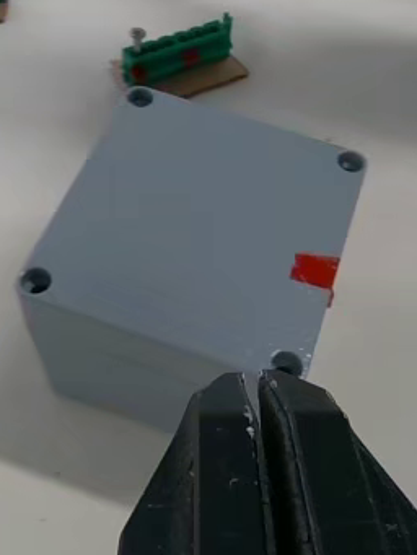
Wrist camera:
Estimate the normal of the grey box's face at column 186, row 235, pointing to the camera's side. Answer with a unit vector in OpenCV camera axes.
[0.11, -0.56, -0.82]
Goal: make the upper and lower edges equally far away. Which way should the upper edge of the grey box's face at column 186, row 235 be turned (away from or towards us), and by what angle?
Turn it towards us by 38°
